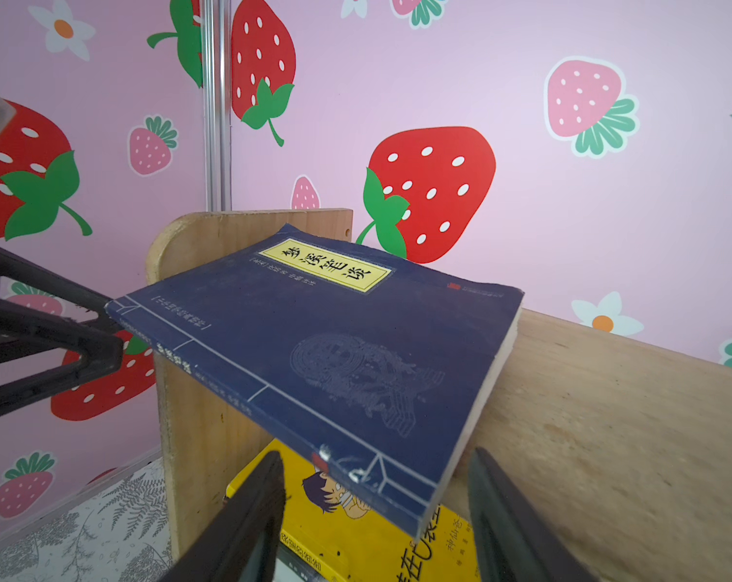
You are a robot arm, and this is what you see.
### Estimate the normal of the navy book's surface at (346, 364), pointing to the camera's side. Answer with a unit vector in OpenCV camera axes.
(-0.03, -0.88, -0.47)

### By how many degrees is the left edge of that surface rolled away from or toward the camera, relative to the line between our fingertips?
1 degree away

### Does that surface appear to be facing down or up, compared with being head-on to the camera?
up

